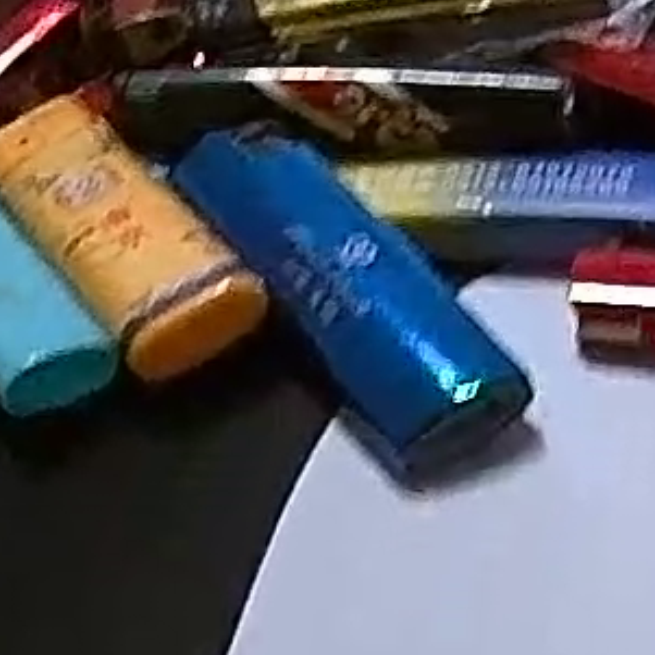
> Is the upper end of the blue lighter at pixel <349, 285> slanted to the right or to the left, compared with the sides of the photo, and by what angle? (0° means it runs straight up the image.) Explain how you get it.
Ends: upper <218, 125>; lower <476, 451>
Result: 38° to the left.
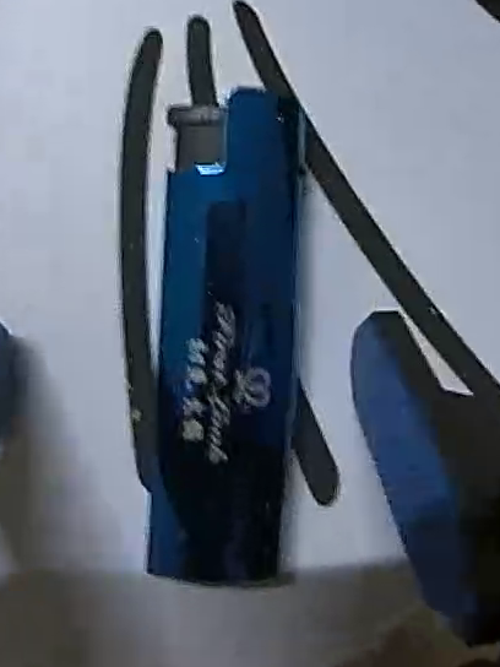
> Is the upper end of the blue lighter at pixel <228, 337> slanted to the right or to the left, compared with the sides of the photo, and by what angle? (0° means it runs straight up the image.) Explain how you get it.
Ends: upper <238, 88>; lower <214, 583>
Result: 3° to the right.
